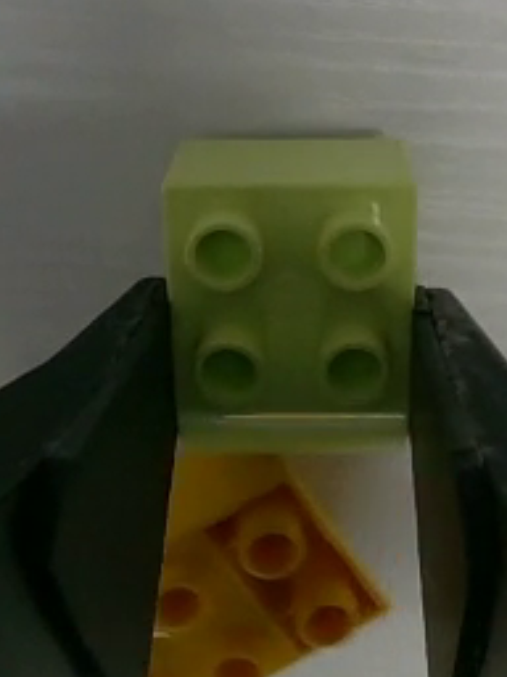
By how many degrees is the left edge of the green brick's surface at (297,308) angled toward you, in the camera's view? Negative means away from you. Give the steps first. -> Normal (right, down, forward): [-0.05, 0.41, -0.91]
Result: -1
